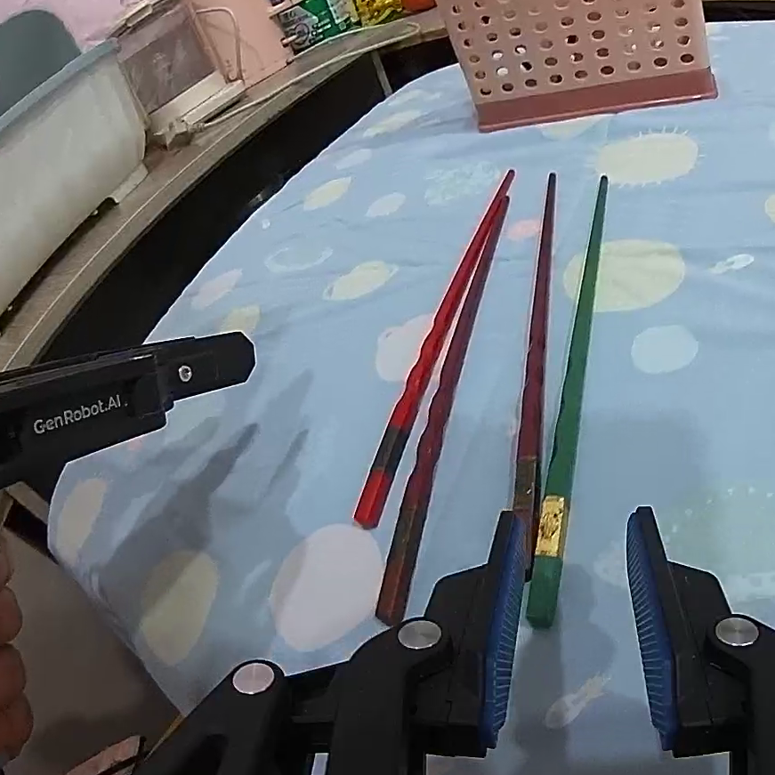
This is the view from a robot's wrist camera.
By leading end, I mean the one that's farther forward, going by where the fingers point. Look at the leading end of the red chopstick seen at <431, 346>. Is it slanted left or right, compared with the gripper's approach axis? right
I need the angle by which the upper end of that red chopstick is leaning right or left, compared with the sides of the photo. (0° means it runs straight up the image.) right by 23°
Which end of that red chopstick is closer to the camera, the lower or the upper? lower
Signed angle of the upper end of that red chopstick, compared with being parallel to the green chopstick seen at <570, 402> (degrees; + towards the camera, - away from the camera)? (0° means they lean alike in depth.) 2
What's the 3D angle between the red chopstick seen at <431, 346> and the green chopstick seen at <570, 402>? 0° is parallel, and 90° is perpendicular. 2°
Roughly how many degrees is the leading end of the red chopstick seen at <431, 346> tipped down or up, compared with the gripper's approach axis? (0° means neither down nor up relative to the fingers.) up by 36°
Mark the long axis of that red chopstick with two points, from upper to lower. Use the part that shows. <512, 170> and <363, 527>
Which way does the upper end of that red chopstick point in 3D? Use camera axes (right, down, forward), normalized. (0.34, -0.76, 0.56)
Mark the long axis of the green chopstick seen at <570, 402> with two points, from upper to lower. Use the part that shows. <605, 176> and <537, 628>
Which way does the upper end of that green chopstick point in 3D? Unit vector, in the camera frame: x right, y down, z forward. (0.32, -0.74, 0.58)
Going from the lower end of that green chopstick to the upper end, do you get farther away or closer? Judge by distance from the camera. farther away
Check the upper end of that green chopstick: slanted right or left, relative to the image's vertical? right
